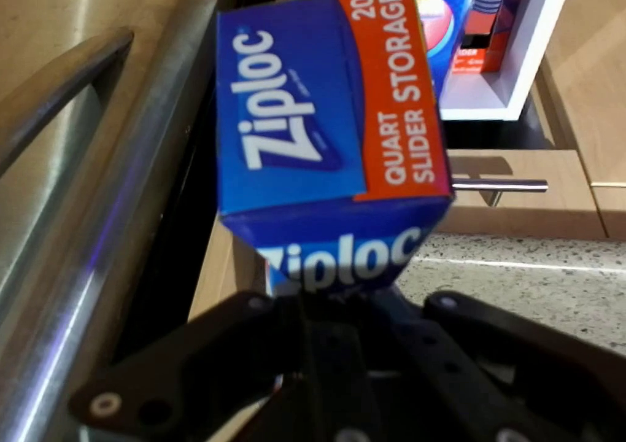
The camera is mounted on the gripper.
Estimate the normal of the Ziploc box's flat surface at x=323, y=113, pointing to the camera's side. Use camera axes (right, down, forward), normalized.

(0.09, -0.32, -0.94)

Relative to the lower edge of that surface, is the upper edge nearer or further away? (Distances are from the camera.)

further away

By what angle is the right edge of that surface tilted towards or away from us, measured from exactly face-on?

away from us by 6 deg

